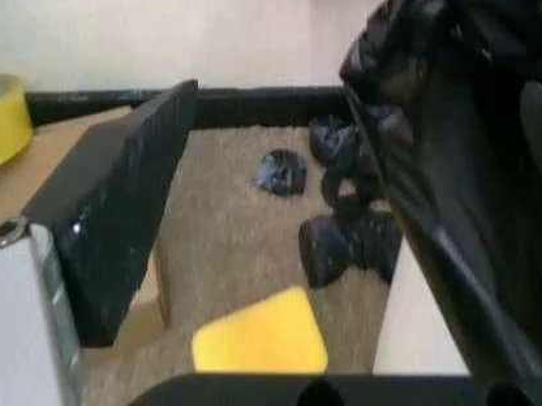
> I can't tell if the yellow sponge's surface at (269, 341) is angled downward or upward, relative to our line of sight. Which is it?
Up
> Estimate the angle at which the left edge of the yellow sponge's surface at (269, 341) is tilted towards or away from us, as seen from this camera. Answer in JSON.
{"direction": "towards", "degrees": 2}
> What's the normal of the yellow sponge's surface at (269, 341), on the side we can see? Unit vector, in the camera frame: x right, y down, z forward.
(0.04, -0.62, -0.78)
